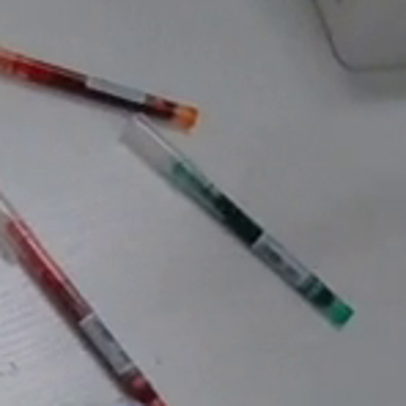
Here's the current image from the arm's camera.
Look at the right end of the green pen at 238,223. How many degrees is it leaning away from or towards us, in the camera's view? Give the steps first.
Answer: Ends: right 347,321; left 127,124
Axis, left to right (right, down, forward): x=0.75, y=0.66, z=-0.07
Result: 2° towards us
